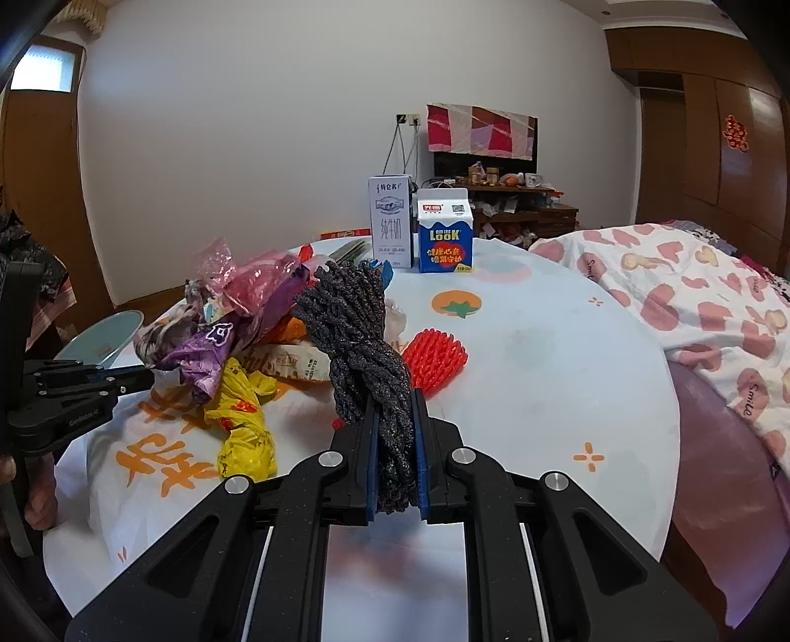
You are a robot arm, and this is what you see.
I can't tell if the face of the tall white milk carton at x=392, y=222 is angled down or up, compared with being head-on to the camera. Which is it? Down.
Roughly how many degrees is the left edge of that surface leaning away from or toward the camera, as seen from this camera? Away by 11 degrees.
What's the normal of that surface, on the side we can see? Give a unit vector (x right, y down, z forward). [-0.17, 0.49, -0.86]
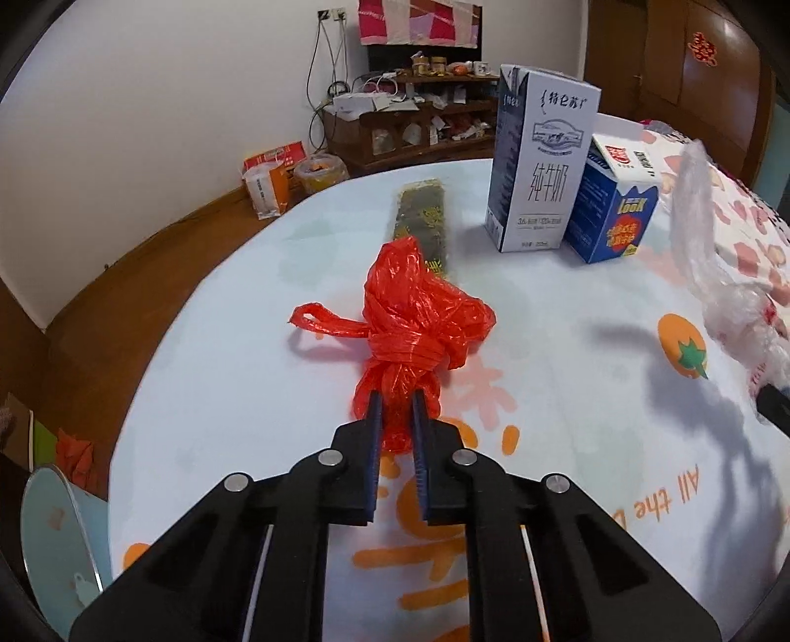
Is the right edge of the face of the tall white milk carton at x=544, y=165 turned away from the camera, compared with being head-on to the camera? Yes.
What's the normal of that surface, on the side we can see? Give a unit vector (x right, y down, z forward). [0.12, 0.76, -0.64]
